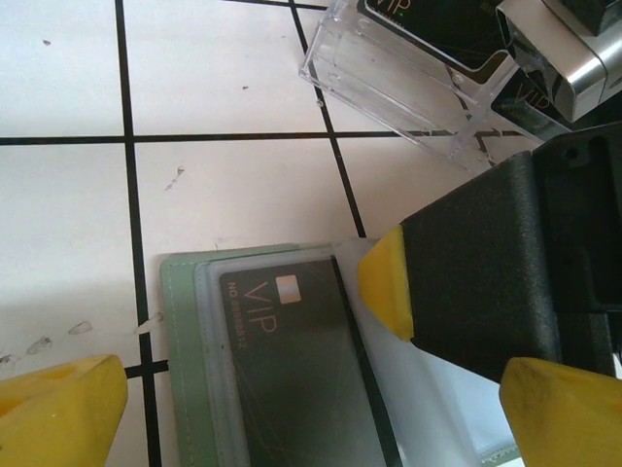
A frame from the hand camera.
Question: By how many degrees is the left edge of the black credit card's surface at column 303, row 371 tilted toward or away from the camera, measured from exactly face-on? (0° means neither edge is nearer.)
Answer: 17° toward.

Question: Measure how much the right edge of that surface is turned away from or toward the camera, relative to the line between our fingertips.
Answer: 18° away.

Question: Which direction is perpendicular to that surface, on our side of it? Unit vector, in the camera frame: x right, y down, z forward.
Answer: x=0.30, y=-0.39, z=-0.87

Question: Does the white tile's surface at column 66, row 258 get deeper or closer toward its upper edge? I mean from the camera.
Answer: Deeper.

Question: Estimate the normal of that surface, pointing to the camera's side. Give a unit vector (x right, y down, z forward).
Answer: x=0.28, y=-0.41, z=-0.87

